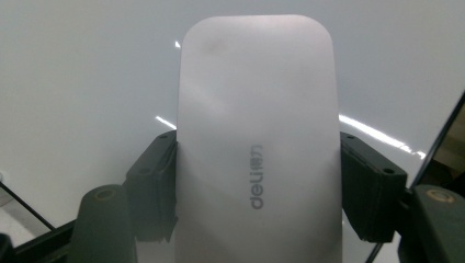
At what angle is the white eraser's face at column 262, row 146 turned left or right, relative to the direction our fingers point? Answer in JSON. {"direction": "left", "degrees": 2}
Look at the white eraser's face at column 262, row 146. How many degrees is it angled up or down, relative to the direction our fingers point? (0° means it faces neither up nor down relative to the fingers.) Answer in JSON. {"direction": "up", "degrees": 26}
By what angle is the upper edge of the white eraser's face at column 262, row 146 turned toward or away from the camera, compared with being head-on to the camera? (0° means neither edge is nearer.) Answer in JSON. {"direction": "away", "degrees": 5}
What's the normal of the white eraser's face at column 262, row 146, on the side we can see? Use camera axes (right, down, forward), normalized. (-0.03, -0.15, -0.99)
